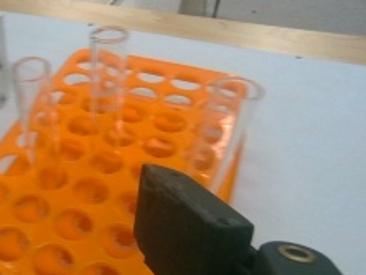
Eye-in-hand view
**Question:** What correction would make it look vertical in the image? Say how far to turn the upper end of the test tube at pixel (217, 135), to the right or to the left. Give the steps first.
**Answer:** Ends: upper (230, 76); lower (205, 191)
Result: Turn it to the left by 13 degrees

